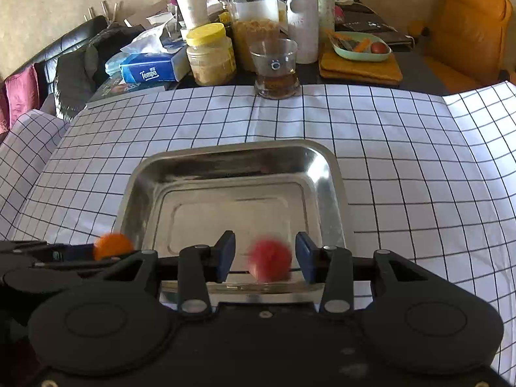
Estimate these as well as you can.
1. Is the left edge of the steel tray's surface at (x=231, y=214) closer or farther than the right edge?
Farther.
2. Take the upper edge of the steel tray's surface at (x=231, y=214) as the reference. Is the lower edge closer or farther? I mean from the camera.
Closer.
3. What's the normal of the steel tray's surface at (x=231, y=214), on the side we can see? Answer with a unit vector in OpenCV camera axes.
[-0.11, -0.52, -0.85]
